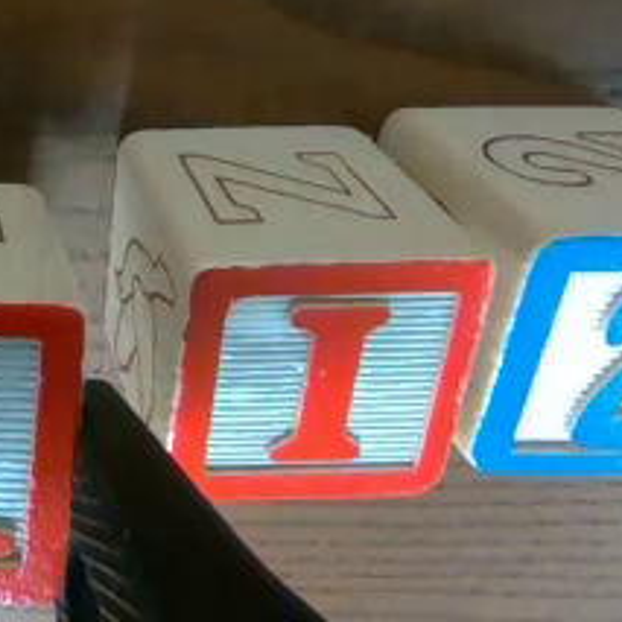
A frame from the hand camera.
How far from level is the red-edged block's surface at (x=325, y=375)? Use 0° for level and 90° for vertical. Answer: 0°
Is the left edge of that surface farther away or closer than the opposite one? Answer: closer
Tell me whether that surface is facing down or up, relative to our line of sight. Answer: down
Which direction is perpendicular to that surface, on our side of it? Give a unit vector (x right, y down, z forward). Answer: x=0.36, y=0.56, z=-0.74
